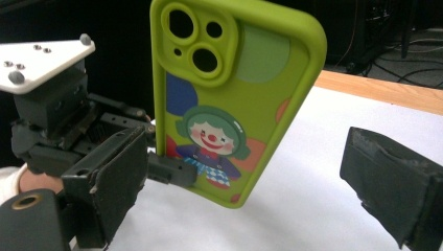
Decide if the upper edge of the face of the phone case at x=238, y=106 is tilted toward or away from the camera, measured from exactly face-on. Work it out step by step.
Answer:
Normal (right, down, forward): x=-0.34, y=0.65, z=-0.68
Result: toward
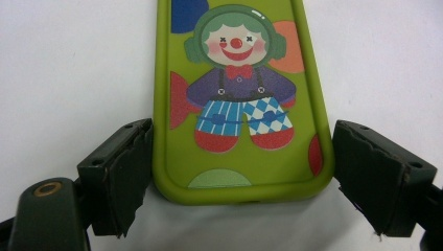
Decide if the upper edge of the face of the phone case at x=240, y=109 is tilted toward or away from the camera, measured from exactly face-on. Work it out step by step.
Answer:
Normal (right, down, forward): x=0.04, y=-0.27, z=-0.96
Result: away
